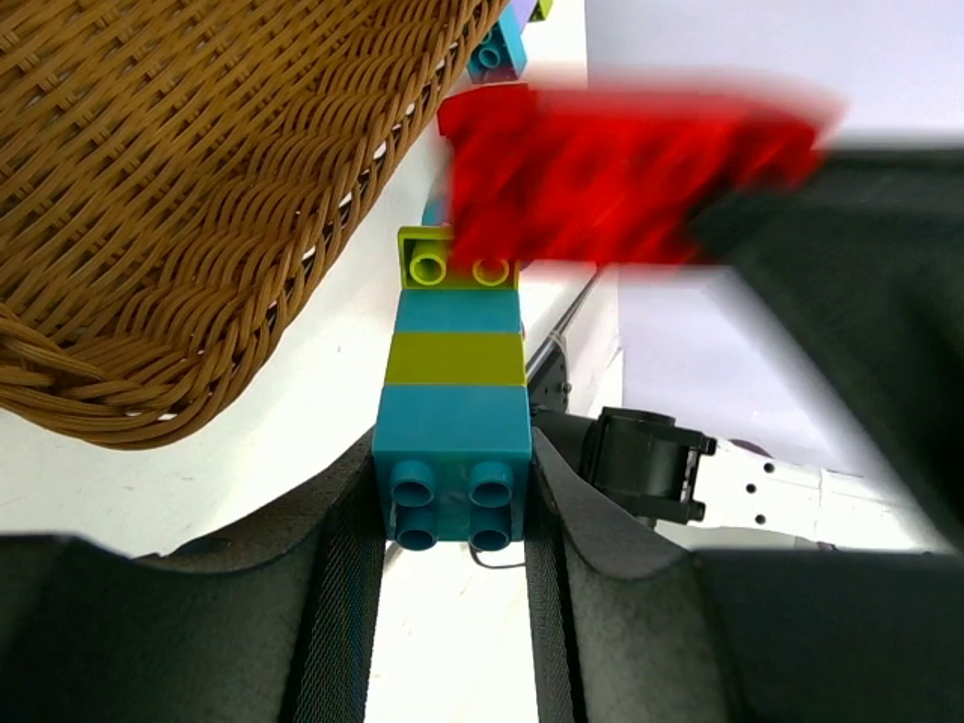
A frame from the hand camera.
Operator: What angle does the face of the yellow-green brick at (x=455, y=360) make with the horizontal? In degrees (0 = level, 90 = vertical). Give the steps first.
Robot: Normal (right, down, forward): (0.01, -0.73, -0.68)
Up: (0.90, 0.14, -0.42)
Result: 79 deg.
